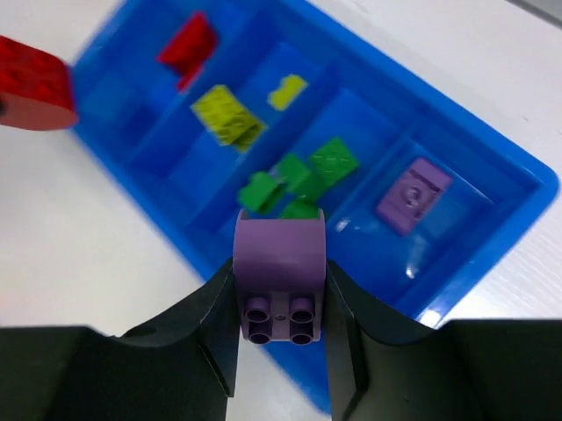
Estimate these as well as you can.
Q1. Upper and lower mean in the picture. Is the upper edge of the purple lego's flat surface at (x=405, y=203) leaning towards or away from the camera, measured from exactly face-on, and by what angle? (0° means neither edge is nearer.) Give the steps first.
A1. Normal (right, down, forward): x=-0.34, y=-0.22, z=-0.92
Result: 14 degrees away

